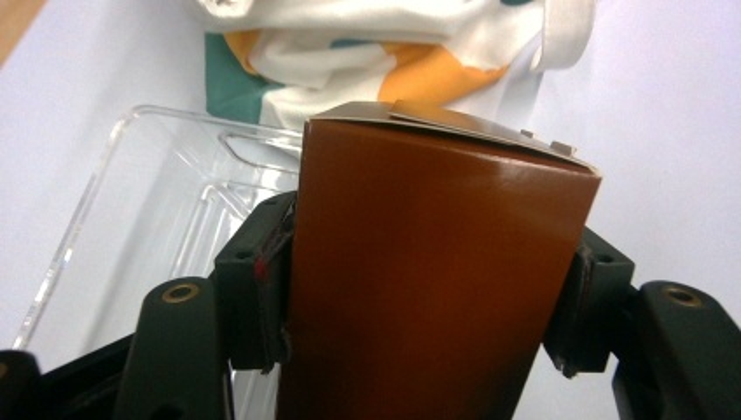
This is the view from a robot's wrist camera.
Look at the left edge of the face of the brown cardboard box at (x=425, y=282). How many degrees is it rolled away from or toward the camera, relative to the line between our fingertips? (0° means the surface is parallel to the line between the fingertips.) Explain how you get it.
Normal (right, down, forward): x=-0.05, y=0.31, z=-0.95
Line between the fingertips: x=1.00, y=0.00, z=0.00
Result: away from the camera by 3 degrees
